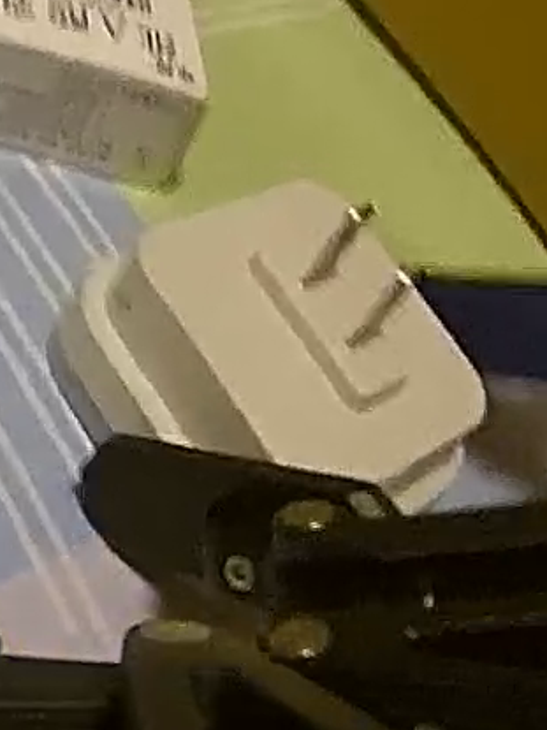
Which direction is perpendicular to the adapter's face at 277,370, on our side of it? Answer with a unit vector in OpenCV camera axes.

(0.49, -0.55, -0.68)

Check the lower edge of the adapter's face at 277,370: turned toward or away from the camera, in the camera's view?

Toward

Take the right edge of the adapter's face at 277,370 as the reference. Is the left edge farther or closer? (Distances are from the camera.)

Closer

